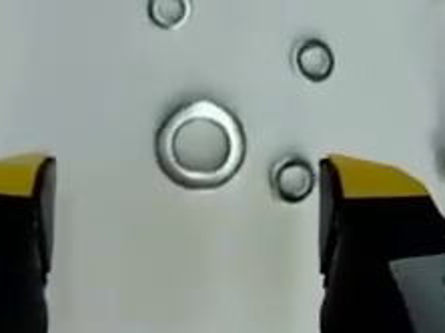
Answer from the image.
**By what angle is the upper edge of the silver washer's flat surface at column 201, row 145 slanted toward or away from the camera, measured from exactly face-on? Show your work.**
Normal (right, down, forward): [0.11, 0.00, -0.99]
Result: Away by 3 deg.

